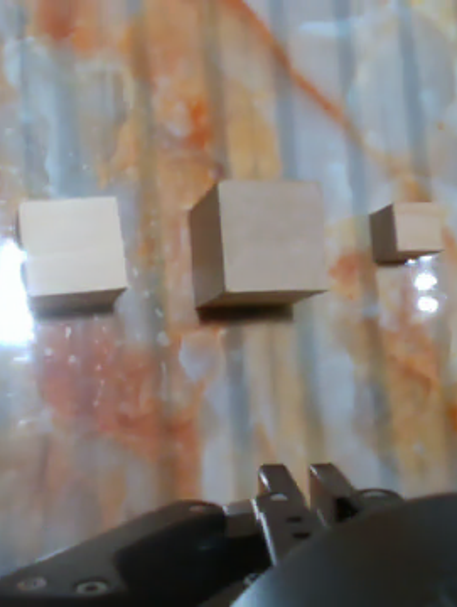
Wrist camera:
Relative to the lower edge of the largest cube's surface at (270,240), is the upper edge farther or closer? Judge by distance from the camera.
farther
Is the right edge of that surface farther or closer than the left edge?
farther
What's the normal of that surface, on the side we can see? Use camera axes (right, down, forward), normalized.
x=0.29, y=-0.13, z=-0.95
